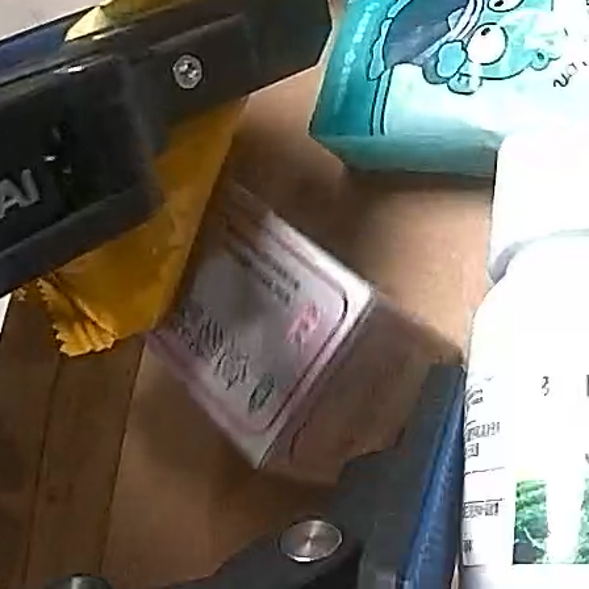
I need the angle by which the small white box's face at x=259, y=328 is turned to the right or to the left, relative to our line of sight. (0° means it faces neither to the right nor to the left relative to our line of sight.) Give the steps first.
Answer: Normal (right, down, forward): [-0.56, -0.25, -0.79]
Result: Left by 38 deg
